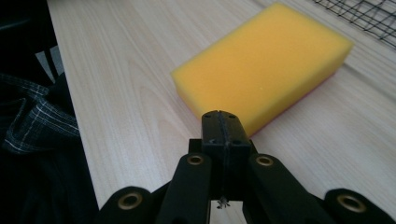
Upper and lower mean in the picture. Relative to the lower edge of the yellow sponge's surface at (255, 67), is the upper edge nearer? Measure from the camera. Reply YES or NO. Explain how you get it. Normal (right, down, forward): (-0.19, -0.42, -0.88)
Result: NO
